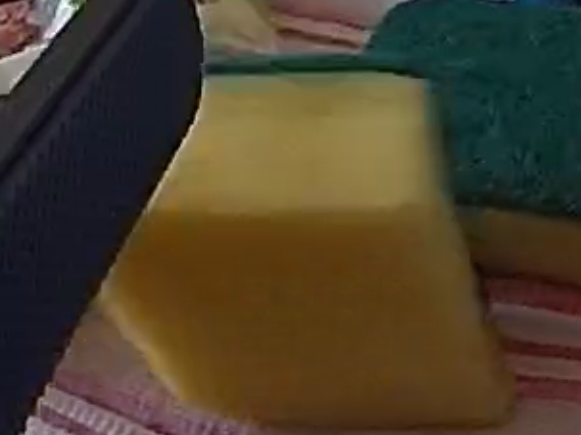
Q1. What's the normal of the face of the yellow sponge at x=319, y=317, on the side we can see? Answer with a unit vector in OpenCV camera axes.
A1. (-0.17, 0.78, -0.60)

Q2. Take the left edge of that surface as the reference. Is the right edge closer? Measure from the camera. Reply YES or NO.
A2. YES

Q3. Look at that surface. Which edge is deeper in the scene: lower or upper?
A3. Lower.

